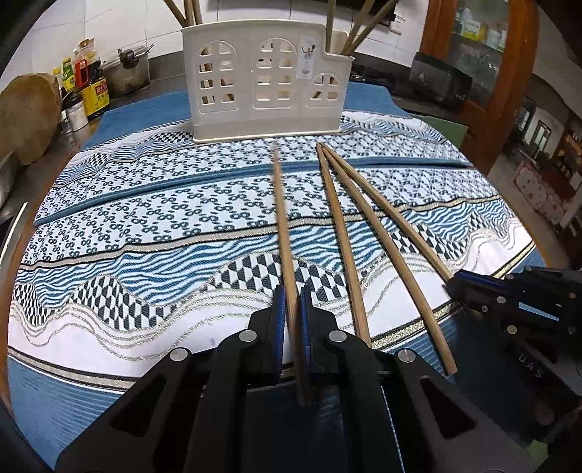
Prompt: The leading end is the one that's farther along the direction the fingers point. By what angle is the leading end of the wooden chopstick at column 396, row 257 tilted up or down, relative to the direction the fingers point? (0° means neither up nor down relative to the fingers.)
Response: Up by 38°

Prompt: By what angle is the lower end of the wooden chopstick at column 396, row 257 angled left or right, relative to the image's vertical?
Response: Right by 30°

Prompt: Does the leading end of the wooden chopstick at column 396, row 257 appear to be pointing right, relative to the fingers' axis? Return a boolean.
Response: False

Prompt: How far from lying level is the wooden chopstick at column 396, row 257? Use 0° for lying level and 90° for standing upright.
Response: 0°

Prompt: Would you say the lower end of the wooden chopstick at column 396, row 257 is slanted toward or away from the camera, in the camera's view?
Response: Toward

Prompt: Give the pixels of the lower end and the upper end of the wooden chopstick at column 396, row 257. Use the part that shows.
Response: column 453, row 373 and column 321, row 148

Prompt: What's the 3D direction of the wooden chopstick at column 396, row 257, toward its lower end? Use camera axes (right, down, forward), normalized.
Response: [0.29, 0.77, -0.57]

